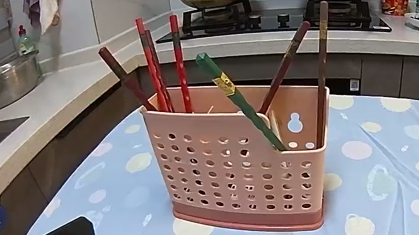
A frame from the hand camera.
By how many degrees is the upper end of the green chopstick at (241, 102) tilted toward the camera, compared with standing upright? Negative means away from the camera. 24
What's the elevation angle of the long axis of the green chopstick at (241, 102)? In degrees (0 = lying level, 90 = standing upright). 57 degrees
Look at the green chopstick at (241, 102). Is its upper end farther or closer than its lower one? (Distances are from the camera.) closer
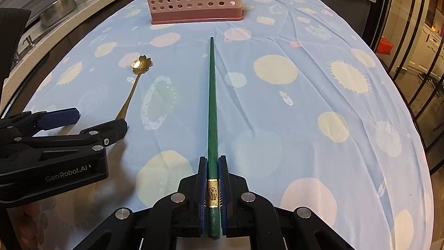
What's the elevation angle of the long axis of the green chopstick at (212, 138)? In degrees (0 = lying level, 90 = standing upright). 6 degrees
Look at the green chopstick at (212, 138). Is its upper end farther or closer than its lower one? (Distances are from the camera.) farther
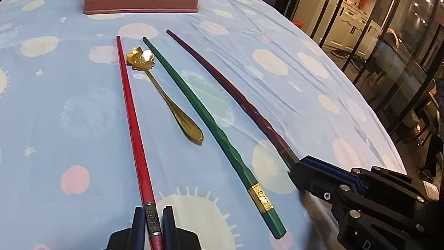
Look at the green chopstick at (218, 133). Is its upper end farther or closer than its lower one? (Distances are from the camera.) farther
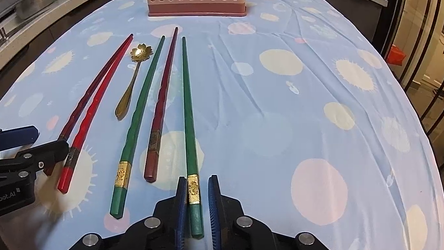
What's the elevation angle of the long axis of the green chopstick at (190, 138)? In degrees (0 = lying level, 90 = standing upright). 0 degrees
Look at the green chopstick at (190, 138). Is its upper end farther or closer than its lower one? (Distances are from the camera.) farther
